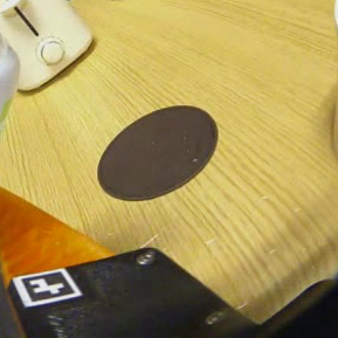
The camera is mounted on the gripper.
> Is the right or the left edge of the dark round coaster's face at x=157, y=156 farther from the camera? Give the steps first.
Normal (right, down, forward): (-0.32, -0.58, -0.75)
Result: Left.
